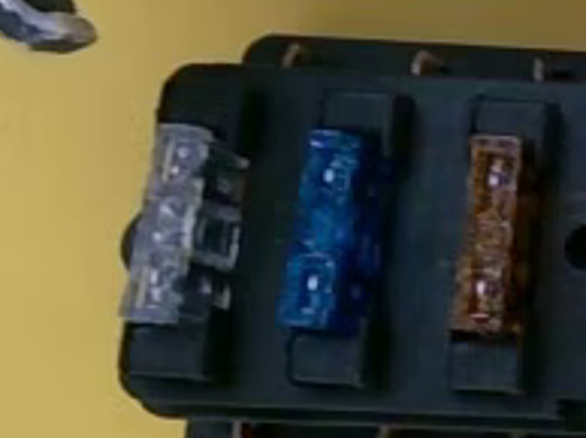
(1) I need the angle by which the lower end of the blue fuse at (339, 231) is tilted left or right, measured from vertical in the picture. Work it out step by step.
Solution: Ends: lower (326, 332); upper (352, 132)
Result: Left by 7 degrees
